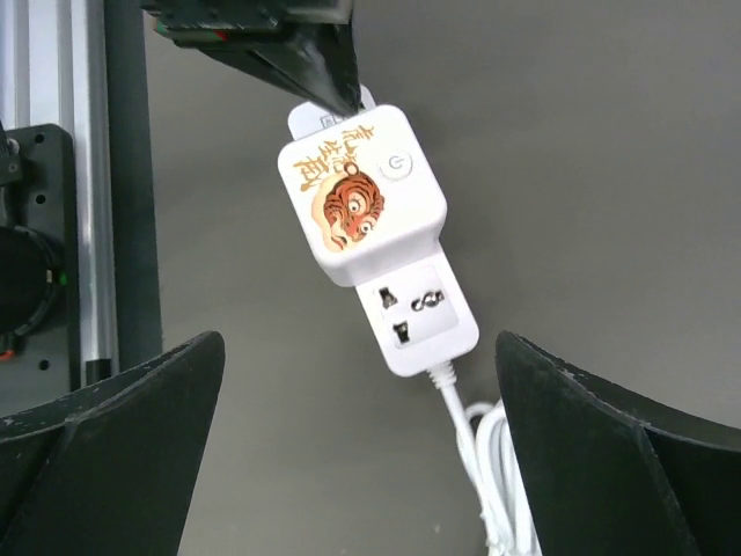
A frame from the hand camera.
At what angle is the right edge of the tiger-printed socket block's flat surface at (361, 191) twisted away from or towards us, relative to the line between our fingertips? Away by 1°.
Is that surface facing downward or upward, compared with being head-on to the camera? Up.
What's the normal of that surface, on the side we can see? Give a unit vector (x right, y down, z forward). (0.04, -0.17, -0.98)
